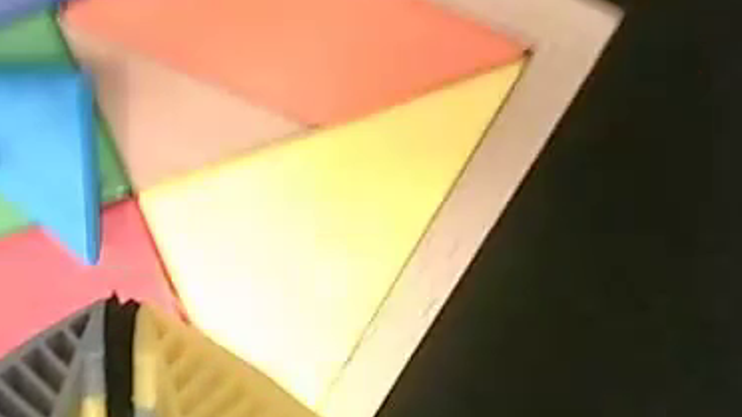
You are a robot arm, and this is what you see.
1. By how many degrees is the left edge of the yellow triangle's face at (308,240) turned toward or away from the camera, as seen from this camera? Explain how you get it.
Normal (right, down, forward): x=0.14, y=0.33, z=-0.93
Result: toward by 4°
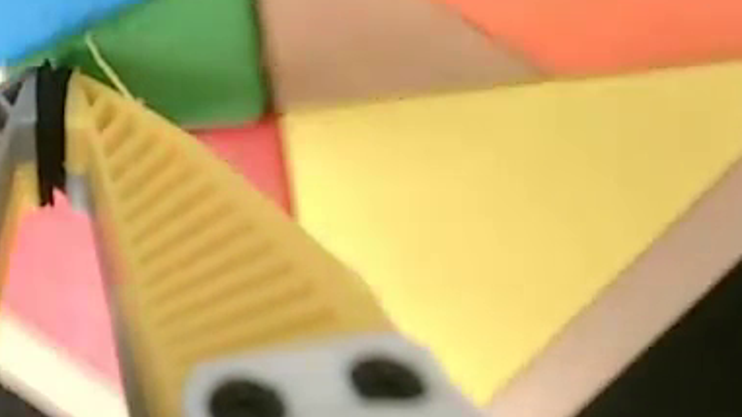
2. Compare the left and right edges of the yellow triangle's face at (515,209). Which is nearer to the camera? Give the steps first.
Normal (right, down, forward): x=0.12, y=0.40, z=-0.91
Result: left
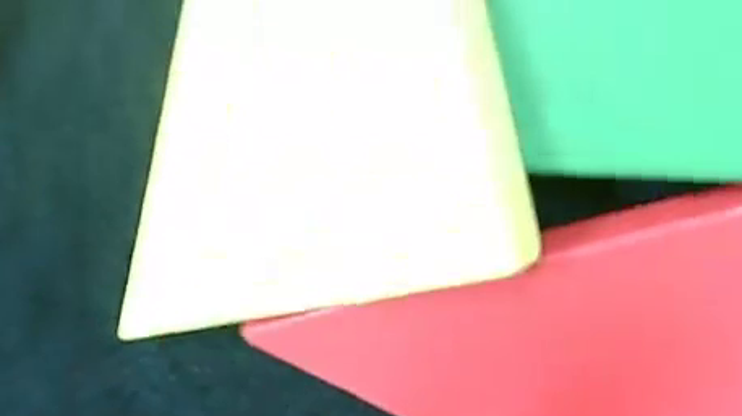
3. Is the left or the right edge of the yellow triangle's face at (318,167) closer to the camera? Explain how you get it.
Normal (right, down, forward): x=-0.39, y=0.25, z=-0.89
Result: right
